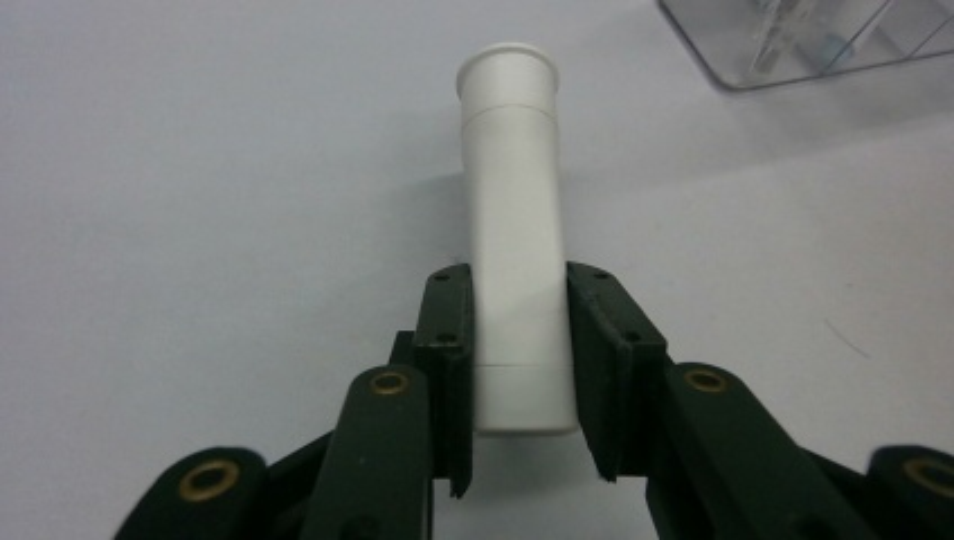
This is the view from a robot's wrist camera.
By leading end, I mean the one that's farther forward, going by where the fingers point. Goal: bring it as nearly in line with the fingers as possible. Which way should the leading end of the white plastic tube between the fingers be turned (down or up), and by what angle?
Turn it down by 55 deg
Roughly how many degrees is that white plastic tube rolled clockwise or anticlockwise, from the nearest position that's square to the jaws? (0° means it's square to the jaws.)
Anticlockwise by 4 deg
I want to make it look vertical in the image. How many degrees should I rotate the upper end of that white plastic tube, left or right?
Turn it right by 5 deg
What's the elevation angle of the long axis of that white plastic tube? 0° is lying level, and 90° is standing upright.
9 deg
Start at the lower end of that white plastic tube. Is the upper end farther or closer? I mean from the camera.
Farther
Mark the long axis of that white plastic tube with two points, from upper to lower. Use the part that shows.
(498, 43) and (530, 433)
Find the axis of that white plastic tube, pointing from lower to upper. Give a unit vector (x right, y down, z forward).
[-0.05, -0.95, 0.30]
